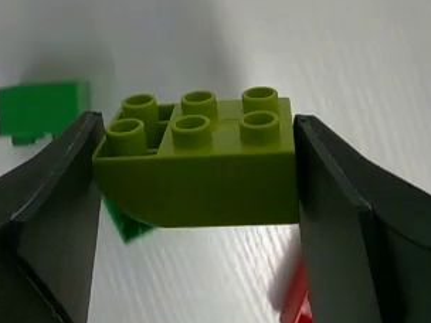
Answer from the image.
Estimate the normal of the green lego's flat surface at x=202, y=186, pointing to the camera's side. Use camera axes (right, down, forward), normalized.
x=-0.09, y=0.52, z=-0.85
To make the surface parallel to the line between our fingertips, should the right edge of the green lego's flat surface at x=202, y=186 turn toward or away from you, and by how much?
turn it away from me by 7°
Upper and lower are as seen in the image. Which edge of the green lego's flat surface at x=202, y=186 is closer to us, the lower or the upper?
the upper edge
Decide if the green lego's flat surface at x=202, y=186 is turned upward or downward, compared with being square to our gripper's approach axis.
upward
